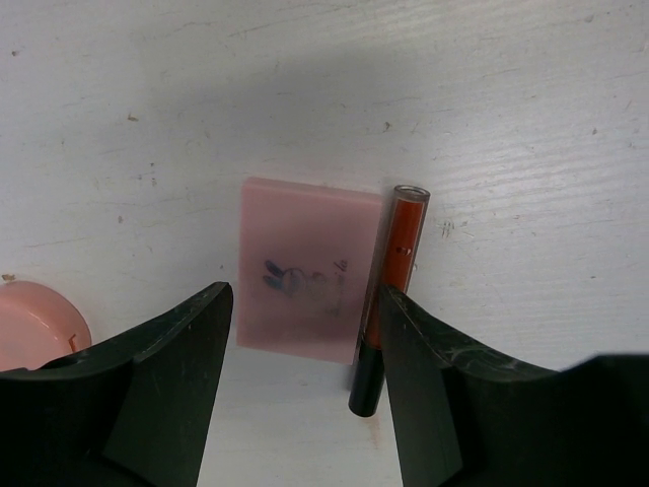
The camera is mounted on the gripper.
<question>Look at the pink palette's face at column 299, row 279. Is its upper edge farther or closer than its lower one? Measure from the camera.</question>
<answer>Closer</answer>
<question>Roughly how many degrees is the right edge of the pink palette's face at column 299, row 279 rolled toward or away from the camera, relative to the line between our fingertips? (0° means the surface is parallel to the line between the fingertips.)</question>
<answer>Toward by 7 deg</answer>
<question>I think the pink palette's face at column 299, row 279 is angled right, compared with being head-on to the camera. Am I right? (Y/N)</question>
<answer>N</answer>
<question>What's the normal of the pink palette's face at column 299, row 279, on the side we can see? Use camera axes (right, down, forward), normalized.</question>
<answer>(-0.12, 0.38, -0.92)</answer>
